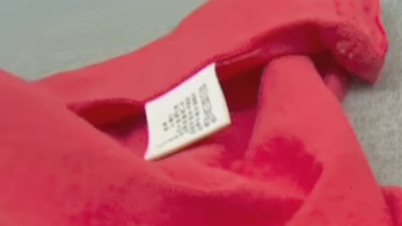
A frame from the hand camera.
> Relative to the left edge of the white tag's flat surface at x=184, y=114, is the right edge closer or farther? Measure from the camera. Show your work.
Normal (right, down, forward): x=-0.57, y=-0.68, z=-0.47
Result: Closer
